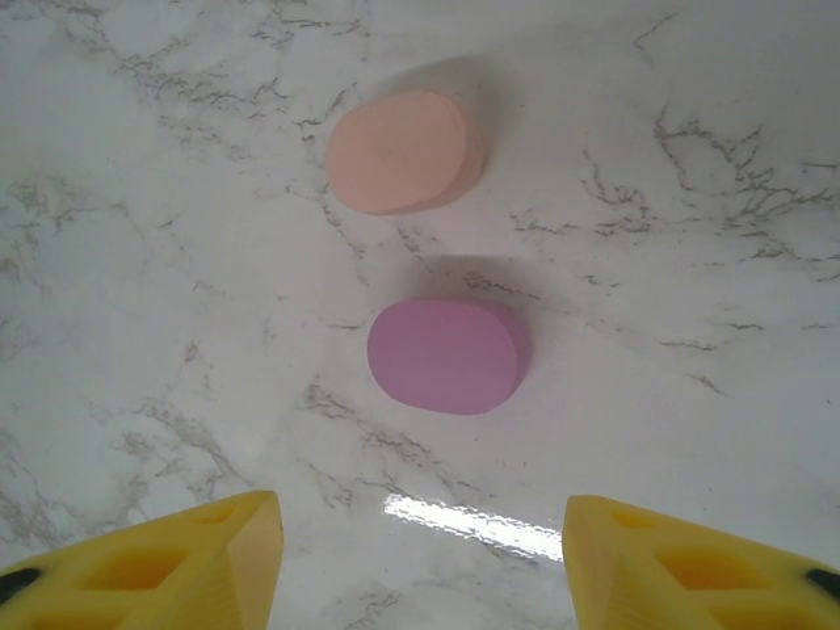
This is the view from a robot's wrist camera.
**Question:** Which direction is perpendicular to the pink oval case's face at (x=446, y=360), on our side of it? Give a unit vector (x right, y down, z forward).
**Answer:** [-0.46, 0.15, -0.88]

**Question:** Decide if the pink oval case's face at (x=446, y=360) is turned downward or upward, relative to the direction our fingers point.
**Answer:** up

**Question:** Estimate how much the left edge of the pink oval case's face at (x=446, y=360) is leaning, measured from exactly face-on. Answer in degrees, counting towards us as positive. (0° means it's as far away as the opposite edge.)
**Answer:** -25

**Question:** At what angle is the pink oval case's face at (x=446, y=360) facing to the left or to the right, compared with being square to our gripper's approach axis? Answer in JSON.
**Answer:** {"direction": "left", "degrees": 28}

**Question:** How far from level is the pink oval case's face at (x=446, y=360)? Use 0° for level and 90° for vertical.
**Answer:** 4°

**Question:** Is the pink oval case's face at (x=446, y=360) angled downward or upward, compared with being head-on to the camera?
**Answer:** down

